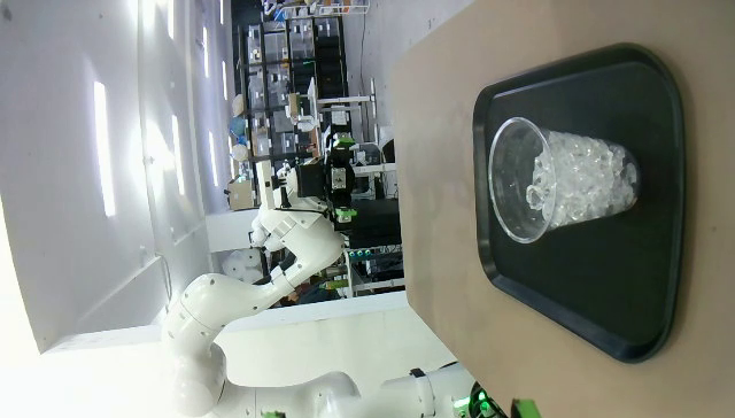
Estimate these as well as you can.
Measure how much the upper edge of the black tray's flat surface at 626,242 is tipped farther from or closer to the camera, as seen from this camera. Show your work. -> Normal (right, down, forward): x=-0.97, y=0.11, z=-0.20
Result: 7° closer to the camera
